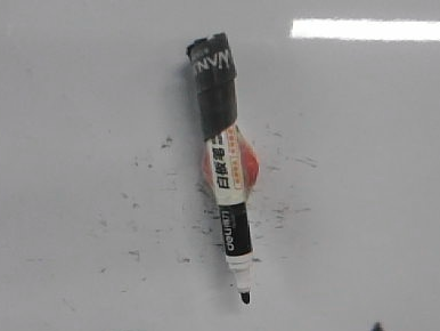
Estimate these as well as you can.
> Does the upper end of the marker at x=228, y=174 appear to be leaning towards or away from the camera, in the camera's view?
Towards
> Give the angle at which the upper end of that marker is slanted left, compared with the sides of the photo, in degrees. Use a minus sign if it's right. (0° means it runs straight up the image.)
8
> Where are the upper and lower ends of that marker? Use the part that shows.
x=208, y=35 and x=246, y=303
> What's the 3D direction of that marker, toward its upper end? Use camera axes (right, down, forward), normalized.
(-0.14, -0.97, -0.20)
